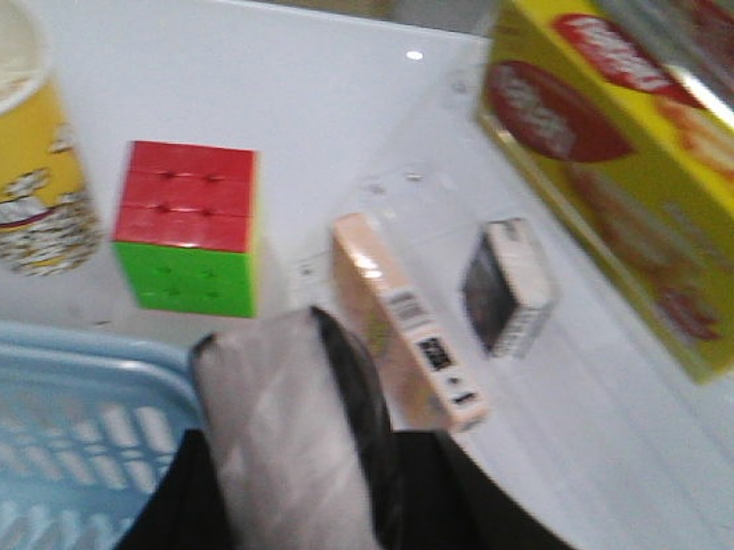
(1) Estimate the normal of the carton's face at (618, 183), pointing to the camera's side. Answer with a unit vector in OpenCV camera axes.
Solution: (-0.86, 0.38, -0.34)
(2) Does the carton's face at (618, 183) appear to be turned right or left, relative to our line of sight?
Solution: Left.
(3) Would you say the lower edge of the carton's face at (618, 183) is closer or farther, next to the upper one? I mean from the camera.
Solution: Farther.
